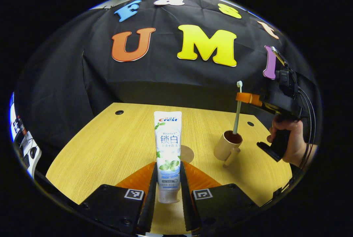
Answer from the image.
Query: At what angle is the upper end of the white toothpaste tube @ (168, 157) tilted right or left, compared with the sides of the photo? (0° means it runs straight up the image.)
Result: 0°.
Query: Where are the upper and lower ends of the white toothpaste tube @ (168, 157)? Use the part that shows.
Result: (168, 111) and (169, 203)
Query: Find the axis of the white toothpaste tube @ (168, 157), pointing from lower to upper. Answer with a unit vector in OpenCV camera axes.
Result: x=-0.01, y=-0.98, z=0.22
